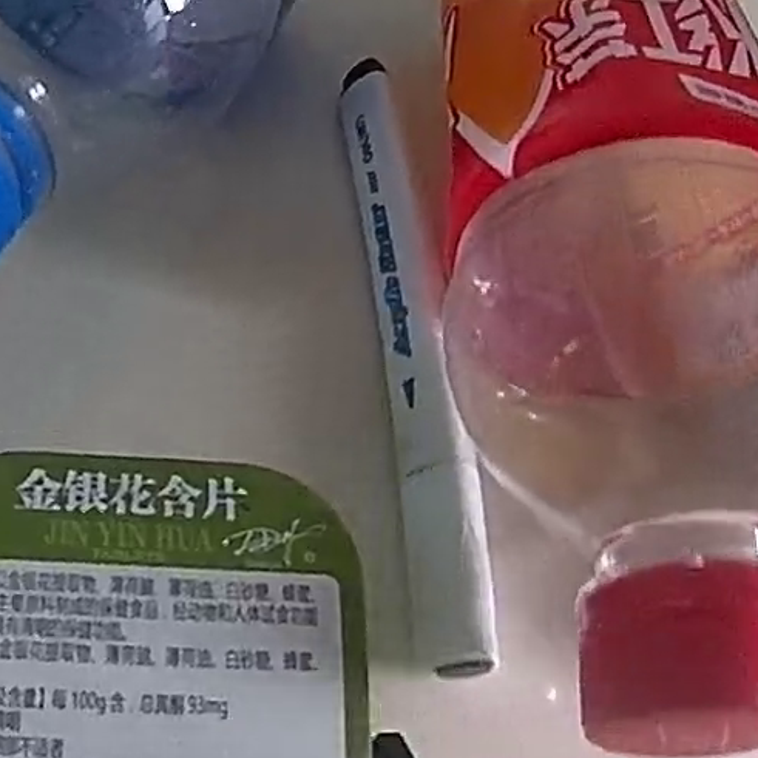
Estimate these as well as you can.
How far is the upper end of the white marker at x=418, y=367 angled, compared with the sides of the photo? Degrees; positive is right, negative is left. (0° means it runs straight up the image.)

-10

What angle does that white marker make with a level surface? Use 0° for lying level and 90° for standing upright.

0°

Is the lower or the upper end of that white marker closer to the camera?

The lower end

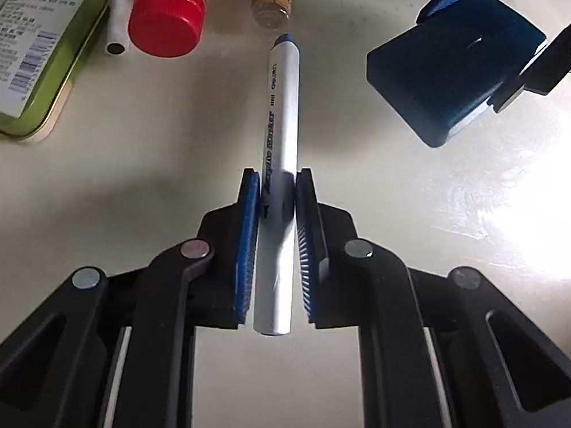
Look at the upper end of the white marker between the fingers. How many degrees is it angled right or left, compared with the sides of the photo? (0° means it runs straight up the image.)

3° right

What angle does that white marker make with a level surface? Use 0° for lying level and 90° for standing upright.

1°

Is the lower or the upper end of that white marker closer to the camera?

The lower end

